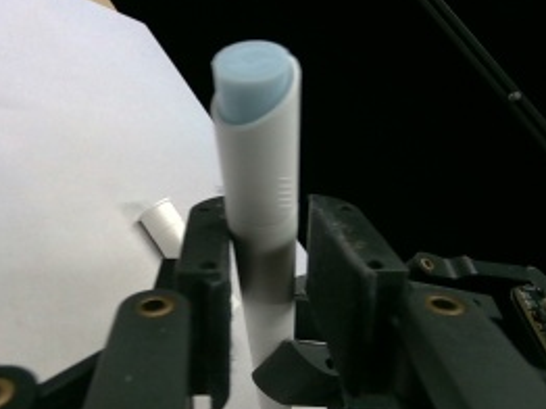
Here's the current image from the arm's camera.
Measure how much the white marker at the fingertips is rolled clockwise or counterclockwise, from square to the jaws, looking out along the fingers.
Counterclockwise by 6°.
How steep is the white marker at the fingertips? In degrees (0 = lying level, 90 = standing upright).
39°.
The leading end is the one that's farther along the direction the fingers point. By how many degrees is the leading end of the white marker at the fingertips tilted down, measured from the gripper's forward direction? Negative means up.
71
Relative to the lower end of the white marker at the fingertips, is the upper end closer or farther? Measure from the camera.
Closer.
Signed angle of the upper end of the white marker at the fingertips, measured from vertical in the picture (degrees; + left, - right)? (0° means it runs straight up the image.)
4
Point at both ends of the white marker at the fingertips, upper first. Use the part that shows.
<253, 40> and <273, 365>
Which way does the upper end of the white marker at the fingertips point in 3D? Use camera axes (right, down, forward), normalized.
[-0.04, -0.79, -0.62]
